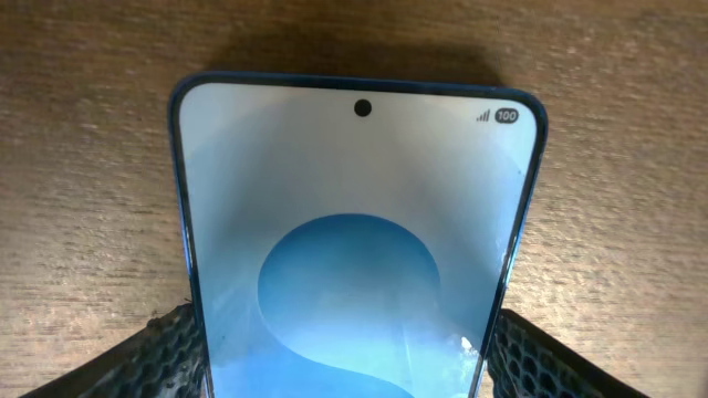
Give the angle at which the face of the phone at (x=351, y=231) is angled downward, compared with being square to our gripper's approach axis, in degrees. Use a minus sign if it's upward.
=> -5
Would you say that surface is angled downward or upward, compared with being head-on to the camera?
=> downward
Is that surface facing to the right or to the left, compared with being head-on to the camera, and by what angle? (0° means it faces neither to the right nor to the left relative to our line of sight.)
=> to the right by 2°
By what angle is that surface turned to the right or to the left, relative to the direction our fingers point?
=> to the right by 2°
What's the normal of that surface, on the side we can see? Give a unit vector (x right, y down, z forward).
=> (0.04, 0.36, -0.93)
